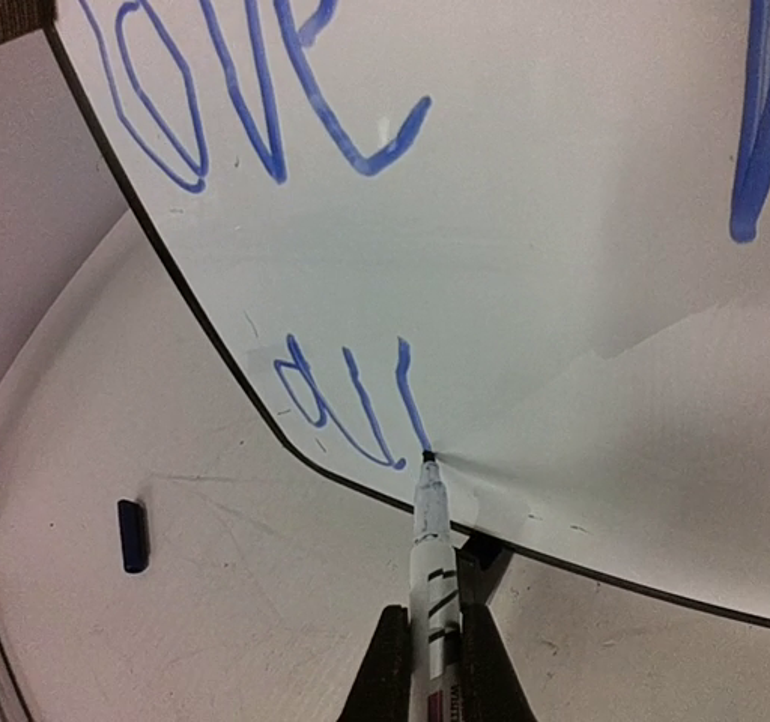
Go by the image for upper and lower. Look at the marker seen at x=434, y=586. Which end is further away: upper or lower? The upper end
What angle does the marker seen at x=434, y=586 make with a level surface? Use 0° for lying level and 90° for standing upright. 30°
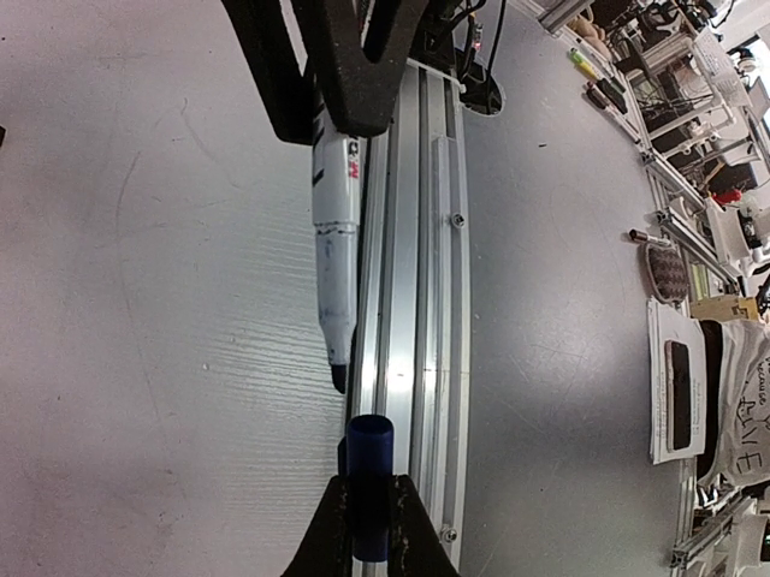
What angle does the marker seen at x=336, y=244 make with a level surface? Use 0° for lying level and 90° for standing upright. 18°
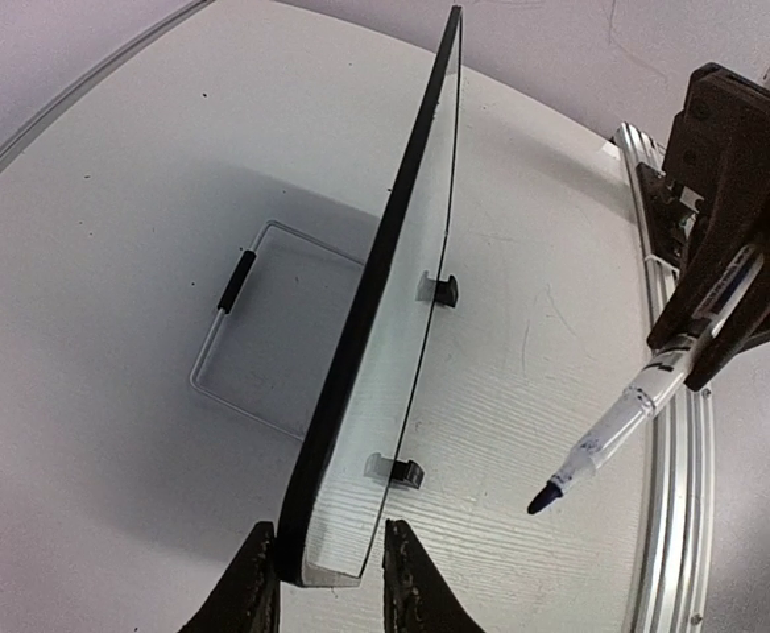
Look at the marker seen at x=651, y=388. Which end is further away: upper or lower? The upper end
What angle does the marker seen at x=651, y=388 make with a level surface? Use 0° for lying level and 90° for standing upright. 16°
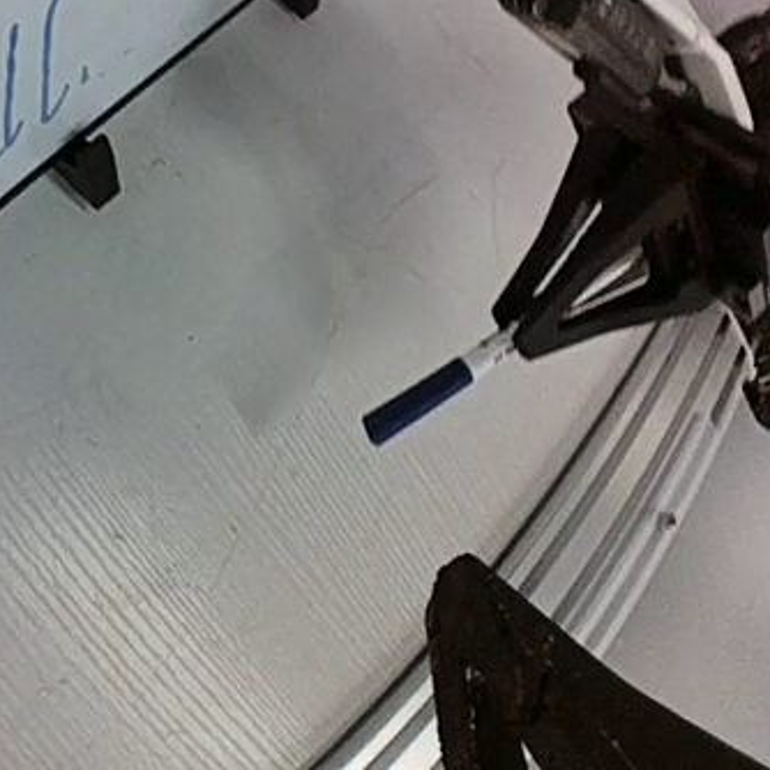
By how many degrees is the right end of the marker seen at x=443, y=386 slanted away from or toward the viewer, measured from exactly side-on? 6° away from the viewer
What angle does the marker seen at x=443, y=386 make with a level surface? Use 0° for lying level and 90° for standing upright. 32°
